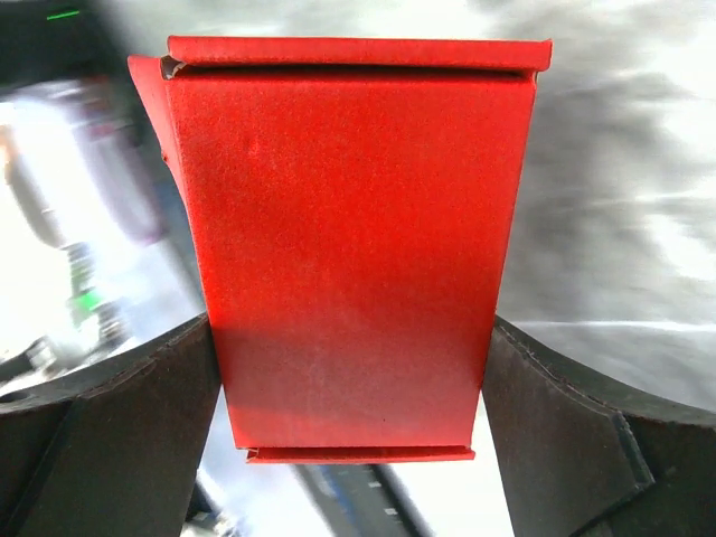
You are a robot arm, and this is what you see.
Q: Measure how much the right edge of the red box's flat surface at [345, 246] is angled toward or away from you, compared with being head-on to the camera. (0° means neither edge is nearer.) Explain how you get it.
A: Normal (right, down, forward): [-0.01, 0.48, -0.88]
Result: 2° toward
